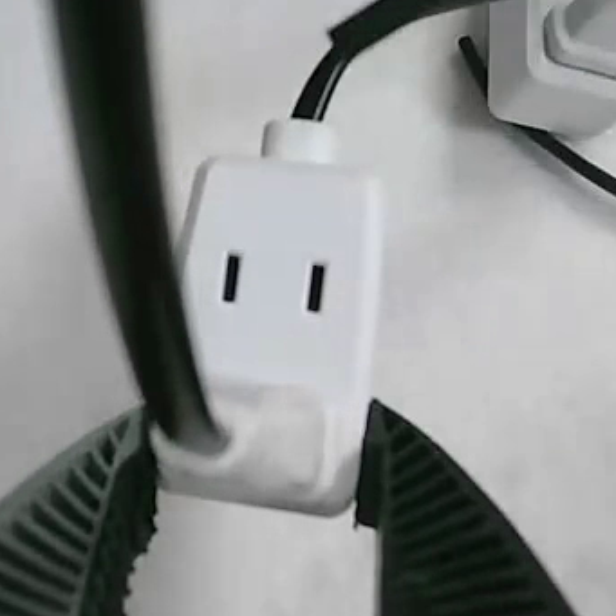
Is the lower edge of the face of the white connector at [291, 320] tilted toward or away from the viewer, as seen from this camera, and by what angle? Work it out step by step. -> Normal (right, down, forward): x=-0.01, y=-0.24, z=-0.97
Result: 13° toward the viewer.
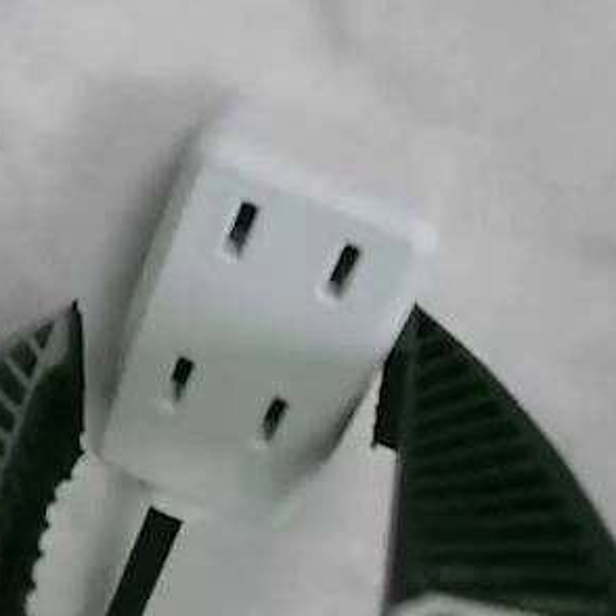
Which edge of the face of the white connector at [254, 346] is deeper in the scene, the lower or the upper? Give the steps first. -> Normal (right, down, forward): x=0.06, y=0.53, z=-0.85
Result: The lower edge.
